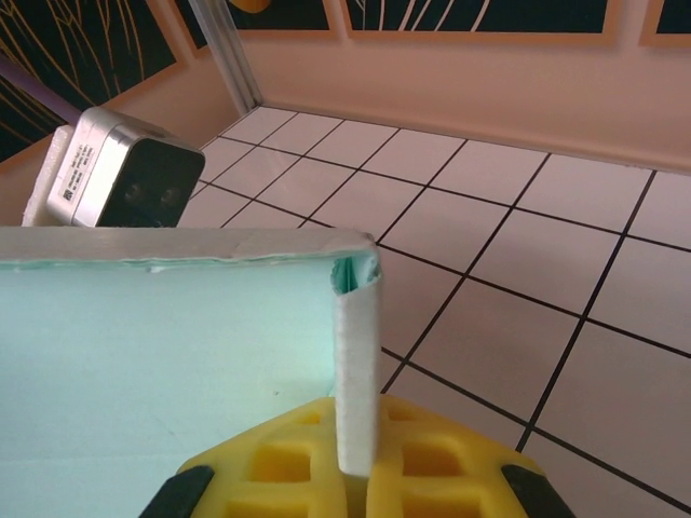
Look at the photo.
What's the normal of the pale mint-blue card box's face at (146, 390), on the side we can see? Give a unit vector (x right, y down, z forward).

x=-0.03, y=0.33, z=-0.94

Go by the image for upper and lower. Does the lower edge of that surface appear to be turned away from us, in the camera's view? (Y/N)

Y

